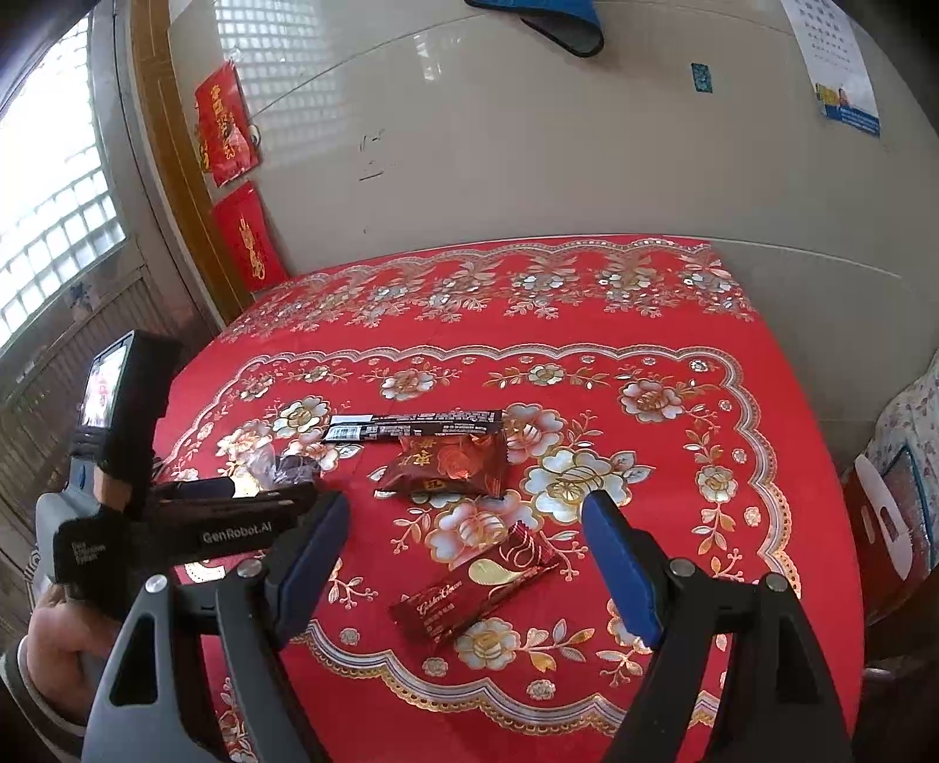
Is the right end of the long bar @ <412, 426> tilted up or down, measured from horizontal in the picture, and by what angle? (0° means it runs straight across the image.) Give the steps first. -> Ends: right <503, 420>; left <321, 431>
Result: 3 deg up
